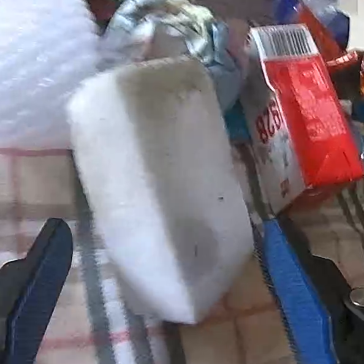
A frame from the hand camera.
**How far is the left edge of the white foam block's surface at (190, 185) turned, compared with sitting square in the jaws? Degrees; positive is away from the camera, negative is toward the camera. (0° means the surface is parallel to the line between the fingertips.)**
-39

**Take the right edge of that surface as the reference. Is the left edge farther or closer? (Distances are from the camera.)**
Closer

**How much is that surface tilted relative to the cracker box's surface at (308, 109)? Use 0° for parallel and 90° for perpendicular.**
44 degrees

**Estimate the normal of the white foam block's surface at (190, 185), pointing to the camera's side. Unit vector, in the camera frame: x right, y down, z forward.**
(0.66, -0.08, -0.75)

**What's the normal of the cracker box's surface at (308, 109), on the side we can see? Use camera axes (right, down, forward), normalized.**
(-0.02, -0.30, -0.95)

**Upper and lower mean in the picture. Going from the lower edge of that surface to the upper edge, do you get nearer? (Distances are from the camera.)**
No

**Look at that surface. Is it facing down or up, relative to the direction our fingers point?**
Up

